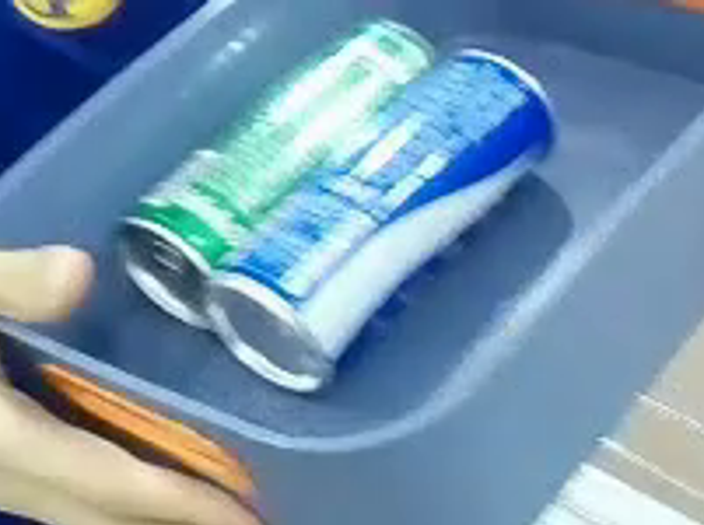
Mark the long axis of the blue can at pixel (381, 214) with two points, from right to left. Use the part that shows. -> (529, 77) and (238, 357)
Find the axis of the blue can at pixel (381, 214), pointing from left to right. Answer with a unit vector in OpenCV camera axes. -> [0.62, -0.64, 0.45]
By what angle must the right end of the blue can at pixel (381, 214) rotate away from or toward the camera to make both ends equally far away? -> Turn it 30° toward the camera
